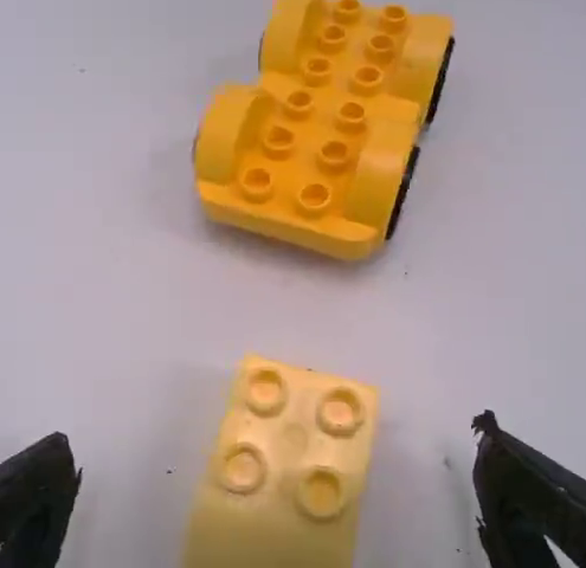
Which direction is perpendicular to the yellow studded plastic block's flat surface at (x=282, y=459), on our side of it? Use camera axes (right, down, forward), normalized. [-0.04, -0.42, -0.91]
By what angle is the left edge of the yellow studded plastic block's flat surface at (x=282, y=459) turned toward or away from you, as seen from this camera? 3° away
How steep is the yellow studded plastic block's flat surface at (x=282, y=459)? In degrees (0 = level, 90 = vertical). 3°
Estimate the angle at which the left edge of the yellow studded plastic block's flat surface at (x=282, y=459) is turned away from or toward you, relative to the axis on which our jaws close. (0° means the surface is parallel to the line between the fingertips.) 4° away
